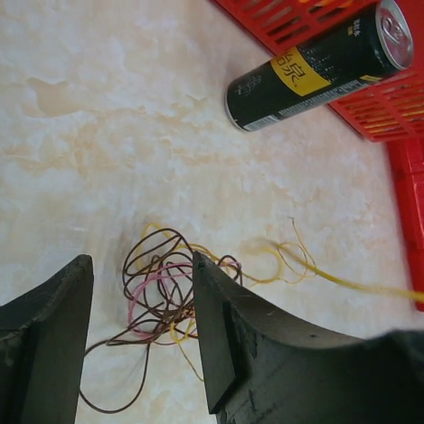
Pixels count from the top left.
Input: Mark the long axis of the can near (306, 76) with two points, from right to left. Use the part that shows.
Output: (408, 28) and (227, 114)
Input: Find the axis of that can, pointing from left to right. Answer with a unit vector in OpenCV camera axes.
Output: x=0.70, y=-0.13, z=-0.70
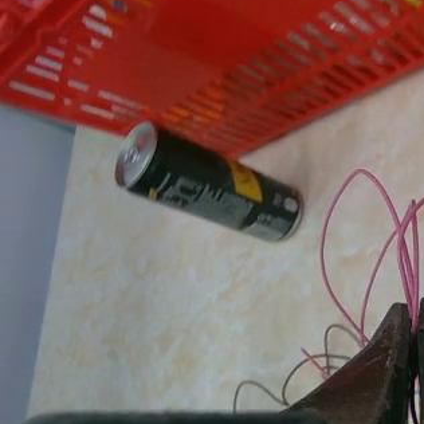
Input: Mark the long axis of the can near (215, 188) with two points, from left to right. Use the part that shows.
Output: (121, 149) and (299, 223)
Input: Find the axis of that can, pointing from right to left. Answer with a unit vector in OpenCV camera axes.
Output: x=-0.82, y=-0.32, z=-0.47
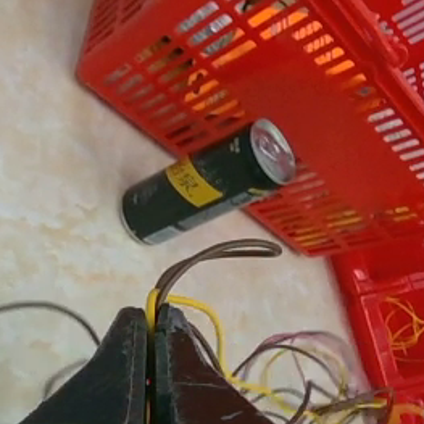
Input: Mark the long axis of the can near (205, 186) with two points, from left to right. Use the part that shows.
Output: (125, 226) and (289, 145)
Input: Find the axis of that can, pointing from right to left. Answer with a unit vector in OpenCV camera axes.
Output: x=-0.78, y=0.36, z=0.51
